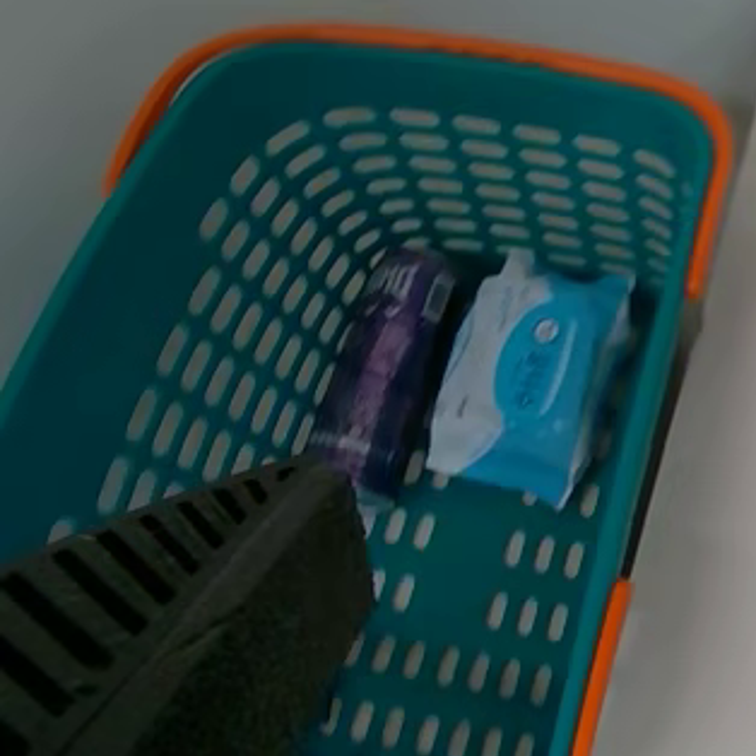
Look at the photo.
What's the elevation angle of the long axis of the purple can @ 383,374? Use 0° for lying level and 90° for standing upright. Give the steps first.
Ends: upper 420,250; lower 346,500
Axis, lower to upper (right, down, forward): x=0.26, y=-0.92, z=0.29
Up: x=-0.33, y=-0.39, z=-0.86
Result: 2°.
